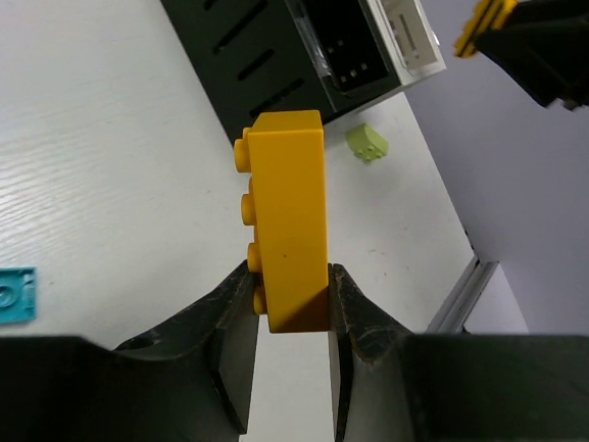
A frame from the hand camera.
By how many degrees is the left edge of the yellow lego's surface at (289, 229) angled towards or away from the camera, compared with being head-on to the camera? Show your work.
Normal (right, down, forward): (-0.01, 0.40, -0.92)
Result: Away from the camera by 1°
